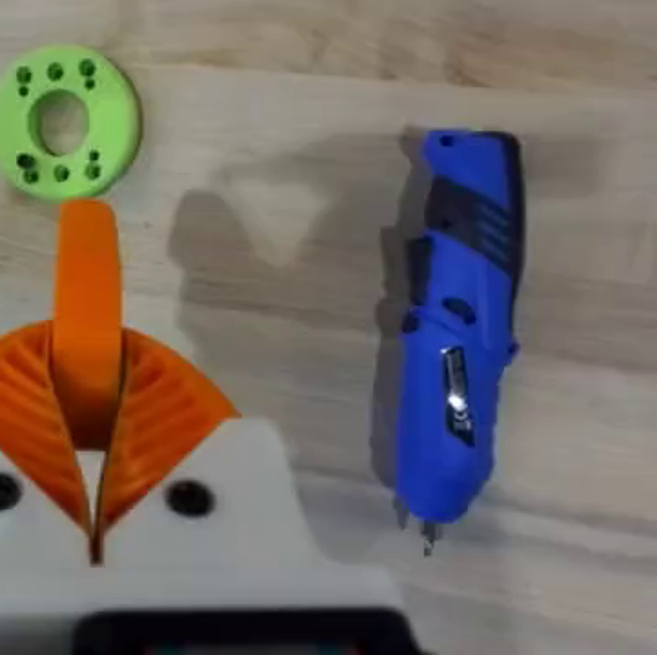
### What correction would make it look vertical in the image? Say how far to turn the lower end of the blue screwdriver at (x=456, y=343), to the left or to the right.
turn it 7° right

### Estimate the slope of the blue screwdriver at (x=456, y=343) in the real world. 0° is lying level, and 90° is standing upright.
3°

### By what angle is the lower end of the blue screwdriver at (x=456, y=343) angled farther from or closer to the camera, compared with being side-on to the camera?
6° farther

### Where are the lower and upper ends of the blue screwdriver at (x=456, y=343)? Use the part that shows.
(x=428, y=555) and (x=484, y=129)

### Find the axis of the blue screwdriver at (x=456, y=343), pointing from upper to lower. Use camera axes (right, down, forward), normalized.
x=-0.10, y=0.99, z=0.10

